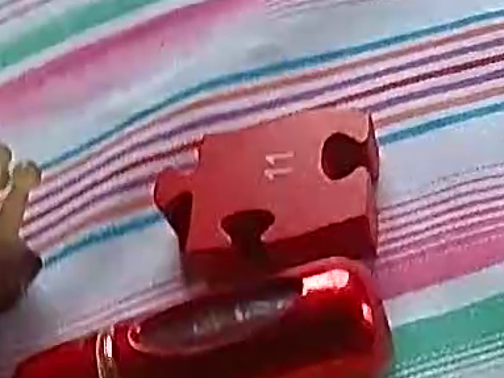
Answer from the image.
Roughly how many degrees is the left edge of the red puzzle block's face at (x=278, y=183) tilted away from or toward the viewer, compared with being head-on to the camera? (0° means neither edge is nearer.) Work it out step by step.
Normal (right, down, forward): x=-0.26, y=-0.55, z=-0.80
Result: Away from the viewer by 16°
